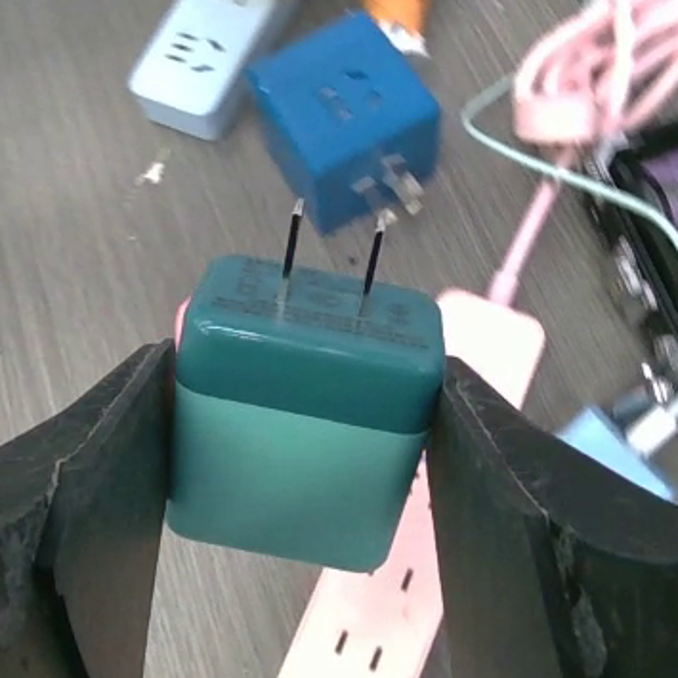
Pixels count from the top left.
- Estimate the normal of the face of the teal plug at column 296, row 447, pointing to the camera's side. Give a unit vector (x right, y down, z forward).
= (-0.09, 0.51, -0.86)
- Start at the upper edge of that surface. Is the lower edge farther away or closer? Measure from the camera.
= Farther away
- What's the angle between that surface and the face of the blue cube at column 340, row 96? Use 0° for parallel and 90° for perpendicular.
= 47 degrees
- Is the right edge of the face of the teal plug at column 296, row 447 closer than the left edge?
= Yes
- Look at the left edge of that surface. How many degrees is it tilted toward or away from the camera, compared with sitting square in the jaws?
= Away by 6 degrees
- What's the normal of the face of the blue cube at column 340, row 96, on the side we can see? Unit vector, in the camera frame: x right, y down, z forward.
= (-0.04, -0.28, -0.96)
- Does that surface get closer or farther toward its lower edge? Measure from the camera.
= Closer
